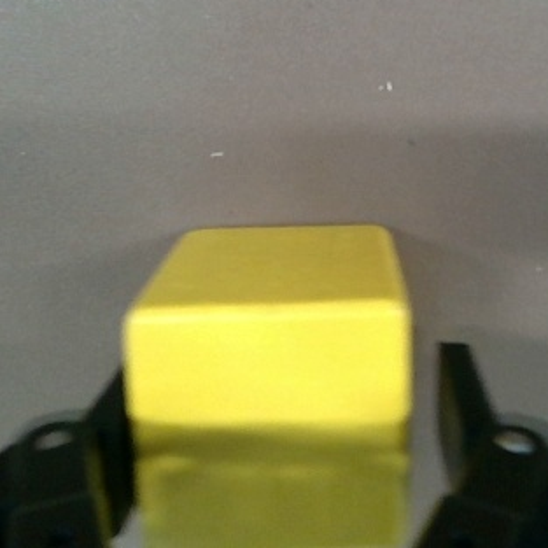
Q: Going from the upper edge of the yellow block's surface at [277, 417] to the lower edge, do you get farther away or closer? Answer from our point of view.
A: farther away
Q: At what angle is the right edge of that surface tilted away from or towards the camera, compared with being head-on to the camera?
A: towards the camera by 6°
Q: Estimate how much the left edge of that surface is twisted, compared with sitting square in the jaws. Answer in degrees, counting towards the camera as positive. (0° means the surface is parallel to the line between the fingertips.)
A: 0
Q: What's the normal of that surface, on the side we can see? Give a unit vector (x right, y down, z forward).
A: x=-0.11, y=0.32, z=-0.94
